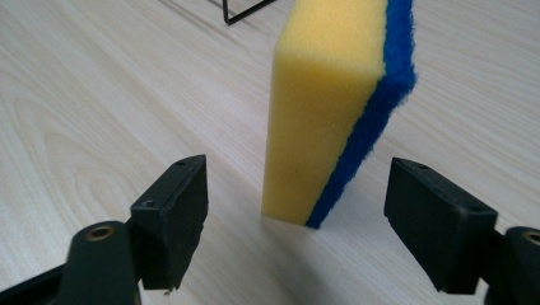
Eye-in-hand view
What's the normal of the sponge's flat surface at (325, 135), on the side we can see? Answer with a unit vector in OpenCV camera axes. (-0.23, 0.81, -0.55)
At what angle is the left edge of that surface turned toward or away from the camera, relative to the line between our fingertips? 13° away
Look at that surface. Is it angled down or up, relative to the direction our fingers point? Down
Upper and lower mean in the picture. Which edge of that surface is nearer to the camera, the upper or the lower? Upper
